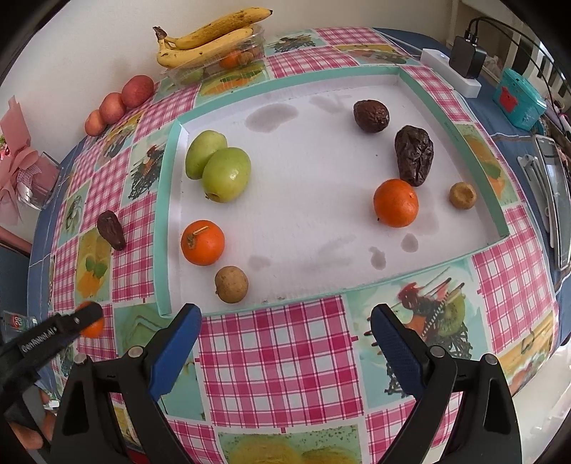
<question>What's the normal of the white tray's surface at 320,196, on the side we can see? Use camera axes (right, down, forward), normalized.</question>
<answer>[-0.18, -0.33, -0.93]</answer>
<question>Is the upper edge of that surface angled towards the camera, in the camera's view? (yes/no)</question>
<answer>No.</answer>
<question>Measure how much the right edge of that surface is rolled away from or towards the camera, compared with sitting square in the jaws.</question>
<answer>Towards the camera by 11 deg.</answer>
